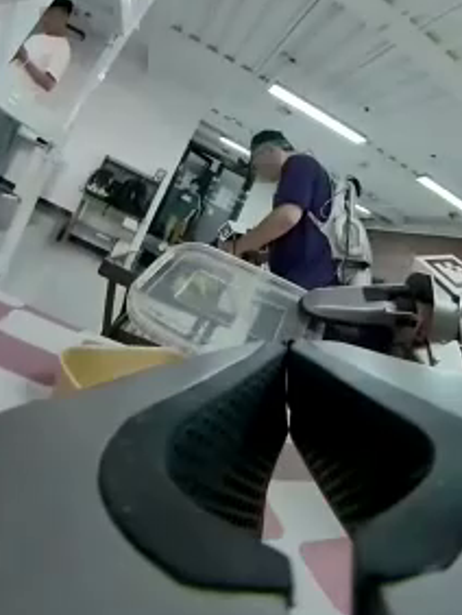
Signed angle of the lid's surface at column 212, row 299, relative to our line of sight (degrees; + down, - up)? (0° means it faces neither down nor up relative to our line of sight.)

-22

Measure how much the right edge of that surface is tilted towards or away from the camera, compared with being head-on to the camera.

10 degrees away from the camera

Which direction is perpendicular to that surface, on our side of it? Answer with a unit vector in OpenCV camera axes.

(0.21, -0.35, -0.92)

